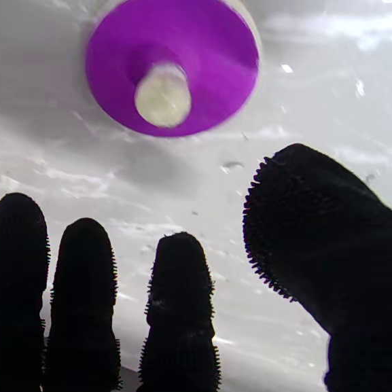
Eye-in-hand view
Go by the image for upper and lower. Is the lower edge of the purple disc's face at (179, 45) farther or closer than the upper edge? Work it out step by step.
Normal (right, down, forward): x=-0.13, y=0.78, z=-0.61
Result: Farther.
